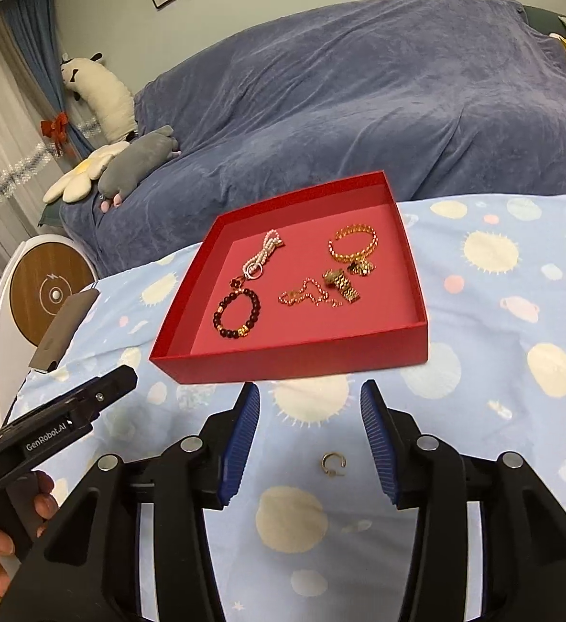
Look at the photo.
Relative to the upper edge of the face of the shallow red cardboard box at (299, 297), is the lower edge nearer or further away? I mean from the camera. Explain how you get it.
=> Normal (right, down, forward): (-0.38, -0.62, -0.69)
Result: Nearer
